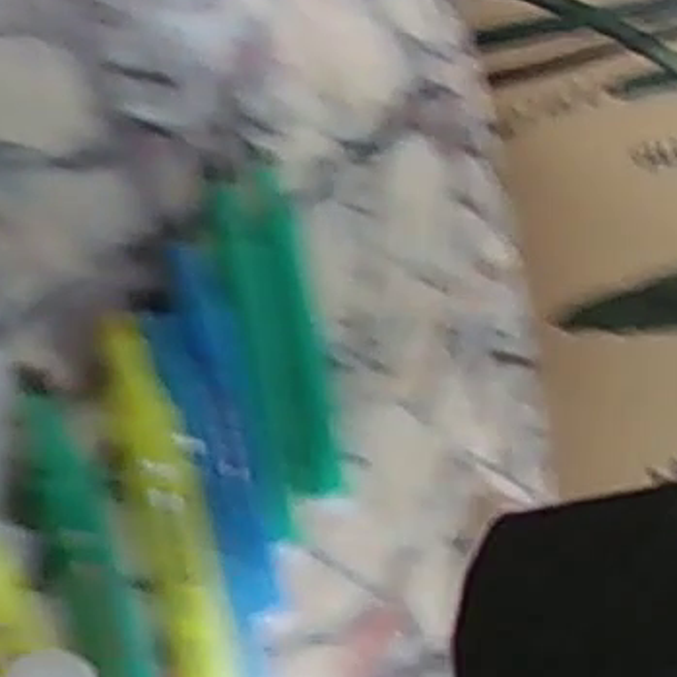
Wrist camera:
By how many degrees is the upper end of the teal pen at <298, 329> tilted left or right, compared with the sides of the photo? 10° left
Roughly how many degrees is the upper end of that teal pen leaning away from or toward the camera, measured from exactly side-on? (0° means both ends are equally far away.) 3° toward the camera
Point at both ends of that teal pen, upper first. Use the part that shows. <266, 163> and <326, 497>
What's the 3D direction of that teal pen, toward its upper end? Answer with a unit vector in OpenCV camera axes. x=-0.18, y=-0.98, z=-0.06
